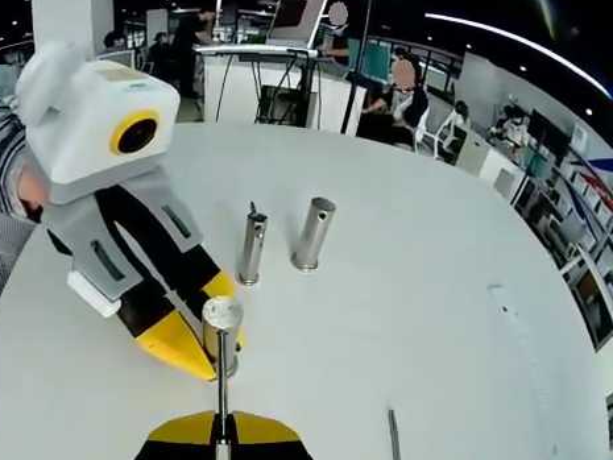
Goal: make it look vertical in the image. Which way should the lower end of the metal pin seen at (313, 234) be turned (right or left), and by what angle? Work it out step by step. Ends: lower (301, 270); upper (325, 198)
Result: Turn it 18° right.
